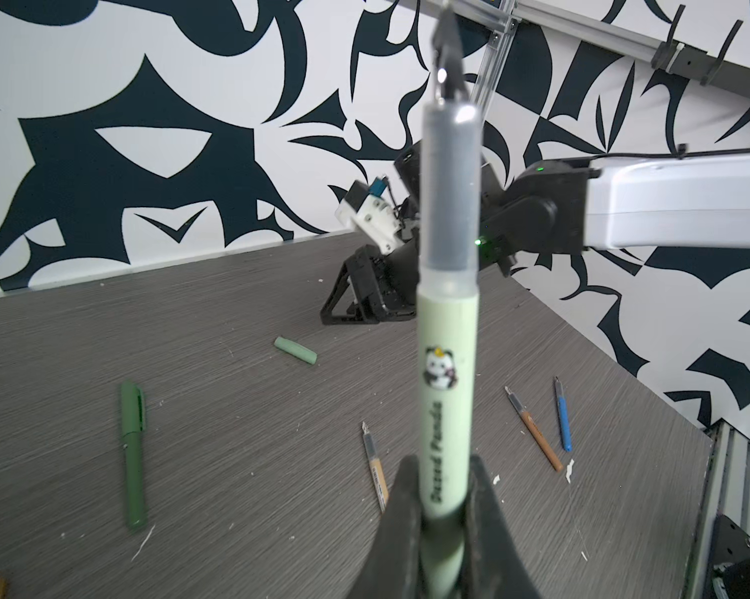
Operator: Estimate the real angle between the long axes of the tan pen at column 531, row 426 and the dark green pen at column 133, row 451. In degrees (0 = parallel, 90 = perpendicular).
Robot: 7°
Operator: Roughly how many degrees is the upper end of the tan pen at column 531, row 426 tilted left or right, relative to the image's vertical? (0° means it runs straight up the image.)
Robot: 33° left
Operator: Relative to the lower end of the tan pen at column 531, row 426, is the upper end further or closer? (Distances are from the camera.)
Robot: further
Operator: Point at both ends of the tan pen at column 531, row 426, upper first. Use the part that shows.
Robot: column 505, row 386 and column 560, row 470
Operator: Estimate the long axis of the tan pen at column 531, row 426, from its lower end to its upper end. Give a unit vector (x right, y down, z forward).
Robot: [-0.32, -0.66, 0.68]
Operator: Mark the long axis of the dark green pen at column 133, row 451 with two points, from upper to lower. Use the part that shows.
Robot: column 132, row 379 and column 135, row 530
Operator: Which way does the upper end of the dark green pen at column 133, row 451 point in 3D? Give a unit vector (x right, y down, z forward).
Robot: [-0.41, -0.68, 0.61]
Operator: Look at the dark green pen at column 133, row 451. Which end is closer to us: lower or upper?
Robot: lower
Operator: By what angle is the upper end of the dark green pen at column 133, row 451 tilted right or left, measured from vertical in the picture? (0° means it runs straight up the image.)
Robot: 1° left
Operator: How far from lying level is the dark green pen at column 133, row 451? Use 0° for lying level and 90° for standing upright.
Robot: 2°
